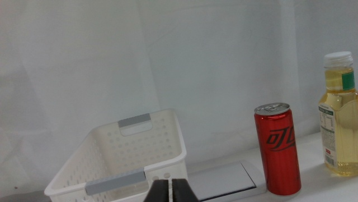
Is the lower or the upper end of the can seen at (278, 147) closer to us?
upper

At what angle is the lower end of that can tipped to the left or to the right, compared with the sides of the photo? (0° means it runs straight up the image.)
right by 9°

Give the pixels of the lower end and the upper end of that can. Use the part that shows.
(286, 195) and (271, 103)

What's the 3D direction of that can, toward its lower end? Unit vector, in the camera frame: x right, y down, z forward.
[0.26, 0.91, 0.32]

